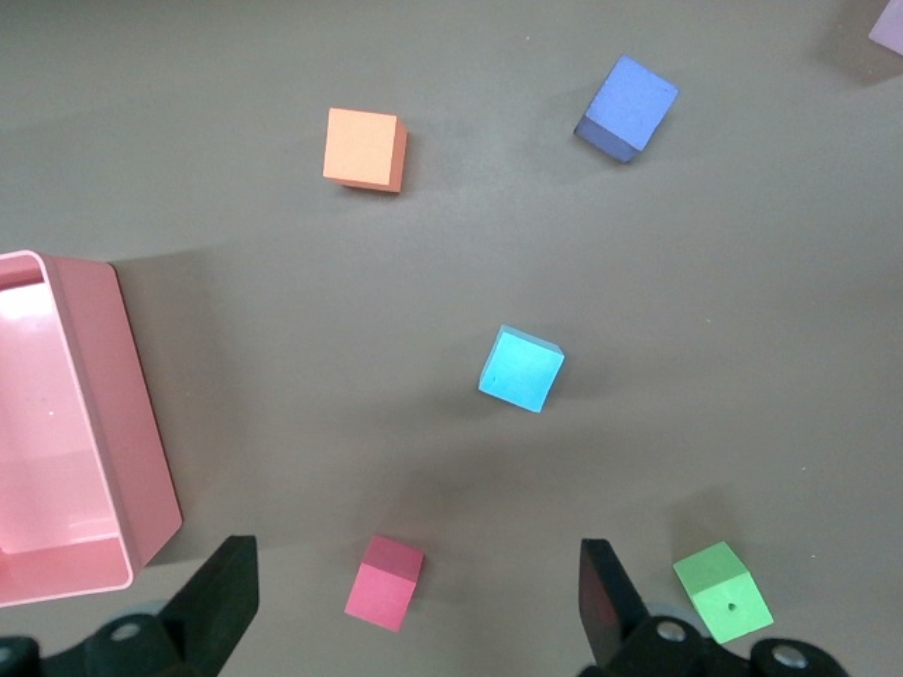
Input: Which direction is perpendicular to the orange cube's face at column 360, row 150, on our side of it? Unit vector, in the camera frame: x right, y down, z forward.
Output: [-0.06, 0.17, -0.98]
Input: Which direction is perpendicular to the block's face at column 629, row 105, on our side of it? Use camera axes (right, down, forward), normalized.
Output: [-0.05, 0.17, -0.98]
